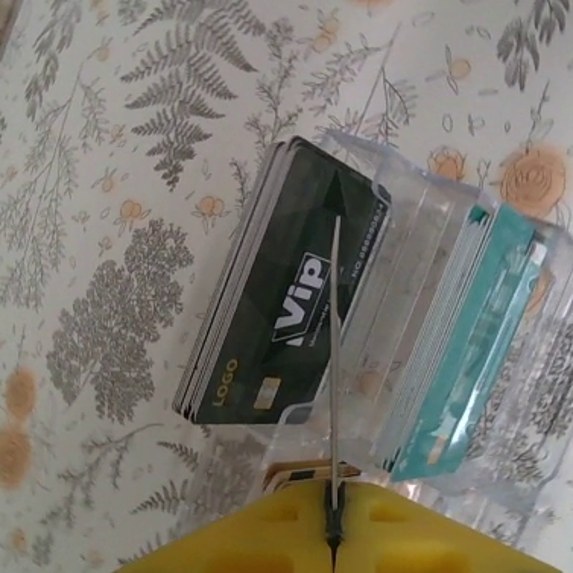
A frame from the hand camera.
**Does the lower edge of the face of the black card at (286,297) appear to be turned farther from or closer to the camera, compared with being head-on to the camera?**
Farther

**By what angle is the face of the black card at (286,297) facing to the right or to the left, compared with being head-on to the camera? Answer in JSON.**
{"direction": "right", "degrees": 36}

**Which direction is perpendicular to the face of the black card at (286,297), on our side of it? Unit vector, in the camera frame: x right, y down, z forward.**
(0.56, 0.28, -0.78)

